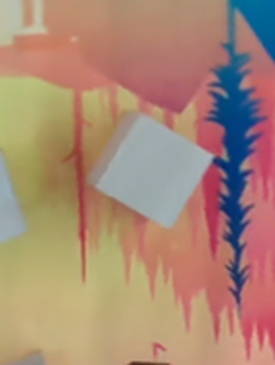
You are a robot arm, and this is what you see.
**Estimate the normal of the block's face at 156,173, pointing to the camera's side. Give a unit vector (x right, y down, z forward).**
[0.14, 0.08, -0.99]

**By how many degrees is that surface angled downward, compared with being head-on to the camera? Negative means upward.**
4

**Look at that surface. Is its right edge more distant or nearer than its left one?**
more distant

